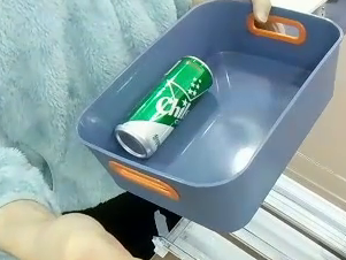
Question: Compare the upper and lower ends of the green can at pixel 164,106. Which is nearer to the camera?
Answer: The lower end

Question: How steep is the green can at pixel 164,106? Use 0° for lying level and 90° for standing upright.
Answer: 1 deg

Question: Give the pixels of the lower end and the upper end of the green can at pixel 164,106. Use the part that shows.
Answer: 127,151 and 204,62

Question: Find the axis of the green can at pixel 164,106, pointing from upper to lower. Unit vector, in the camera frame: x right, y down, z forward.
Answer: x=-0.56, y=0.70, z=-0.45

